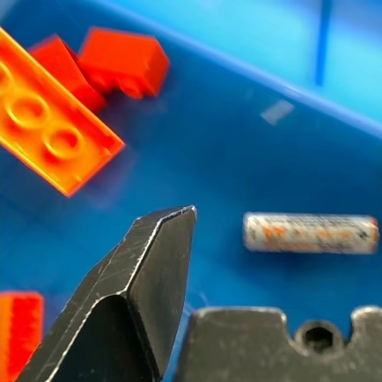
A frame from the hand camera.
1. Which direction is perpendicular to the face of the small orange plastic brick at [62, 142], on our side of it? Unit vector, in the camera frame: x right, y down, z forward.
[0.35, -0.06, -0.94]
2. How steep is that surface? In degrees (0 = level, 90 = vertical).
39°
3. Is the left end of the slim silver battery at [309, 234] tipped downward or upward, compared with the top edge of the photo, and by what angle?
Upward by 2°
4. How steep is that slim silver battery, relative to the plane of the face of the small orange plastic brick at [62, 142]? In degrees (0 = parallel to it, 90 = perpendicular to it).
38°
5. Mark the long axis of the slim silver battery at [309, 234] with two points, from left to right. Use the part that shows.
[242, 232] and [378, 236]
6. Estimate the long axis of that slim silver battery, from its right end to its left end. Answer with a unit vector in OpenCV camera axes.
[-0.95, -0.01, 0.30]
